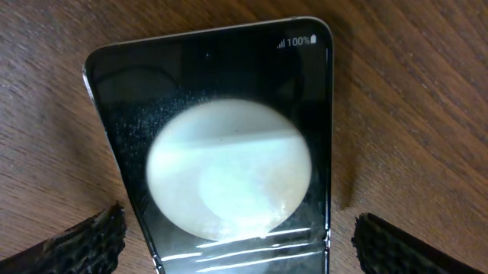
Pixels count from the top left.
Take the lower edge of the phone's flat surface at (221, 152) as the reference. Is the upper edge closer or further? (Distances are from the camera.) closer
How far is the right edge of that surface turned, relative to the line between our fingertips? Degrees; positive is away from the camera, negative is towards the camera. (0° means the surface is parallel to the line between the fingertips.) 4
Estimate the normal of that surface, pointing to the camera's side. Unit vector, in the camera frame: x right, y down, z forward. [0.07, 0.36, -0.93]
